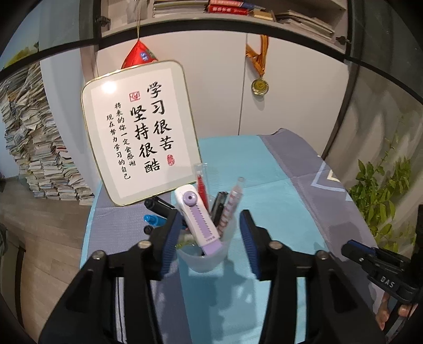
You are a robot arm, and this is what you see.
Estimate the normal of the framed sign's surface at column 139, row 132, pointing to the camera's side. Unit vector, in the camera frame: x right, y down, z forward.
[0.40, 0.26, -0.88]

